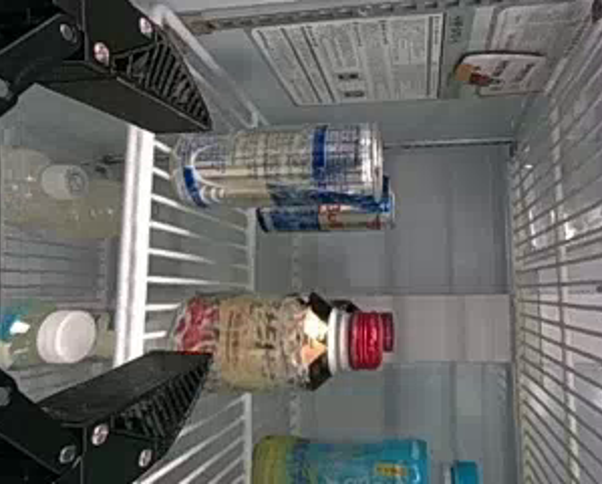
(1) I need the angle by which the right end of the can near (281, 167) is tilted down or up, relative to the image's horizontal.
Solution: 3° up
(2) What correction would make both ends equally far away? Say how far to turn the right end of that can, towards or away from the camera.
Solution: turn it 17° away from the camera
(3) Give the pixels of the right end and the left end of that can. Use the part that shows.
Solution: (382, 162) and (173, 173)
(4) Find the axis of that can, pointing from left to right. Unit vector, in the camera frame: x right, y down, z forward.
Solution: (0.97, -0.03, -0.25)
